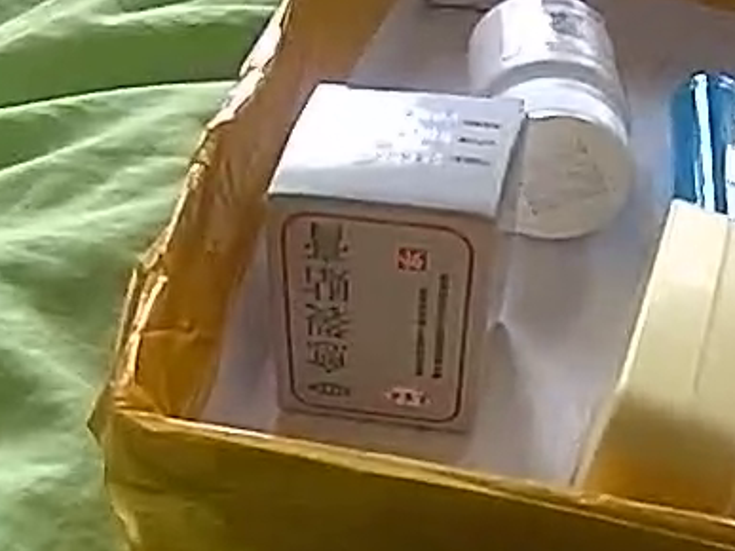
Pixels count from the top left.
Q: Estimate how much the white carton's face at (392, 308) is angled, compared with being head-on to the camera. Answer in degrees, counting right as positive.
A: -12
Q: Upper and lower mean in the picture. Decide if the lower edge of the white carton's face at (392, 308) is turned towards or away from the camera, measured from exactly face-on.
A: away from the camera
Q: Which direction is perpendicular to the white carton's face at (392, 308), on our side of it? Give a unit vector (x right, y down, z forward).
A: [-0.17, 0.59, -0.79]
